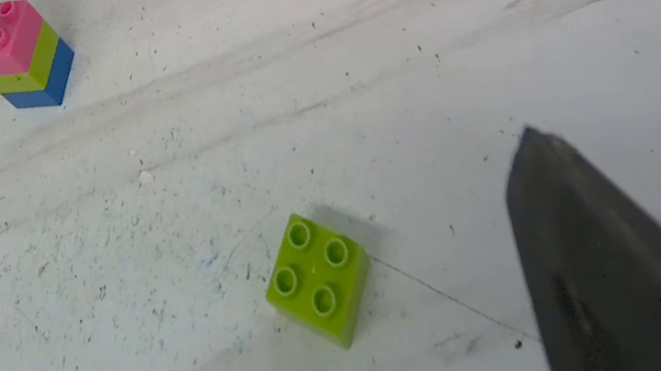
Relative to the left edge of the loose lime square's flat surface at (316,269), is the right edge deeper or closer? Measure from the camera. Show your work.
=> Normal (right, down, forward): [-0.17, -0.35, -0.92]
Result: Closer
